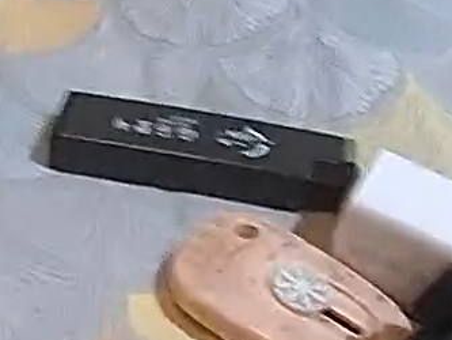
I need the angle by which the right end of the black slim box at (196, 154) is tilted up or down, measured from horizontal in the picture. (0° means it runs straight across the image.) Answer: down by 10 degrees
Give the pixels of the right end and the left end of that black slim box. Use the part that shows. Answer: (356, 183) and (35, 129)
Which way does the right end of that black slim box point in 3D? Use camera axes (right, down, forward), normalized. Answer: (0.99, 0.17, 0.02)
